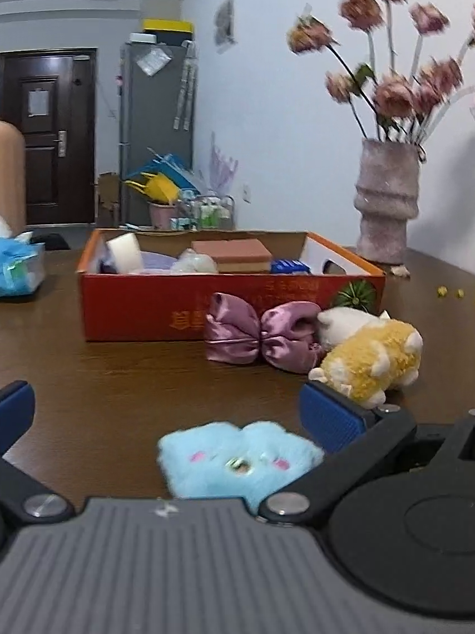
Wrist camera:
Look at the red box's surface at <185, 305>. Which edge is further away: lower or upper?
the lower edge
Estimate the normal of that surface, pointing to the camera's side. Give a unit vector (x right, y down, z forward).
[0.23, 0.43, -0.87]
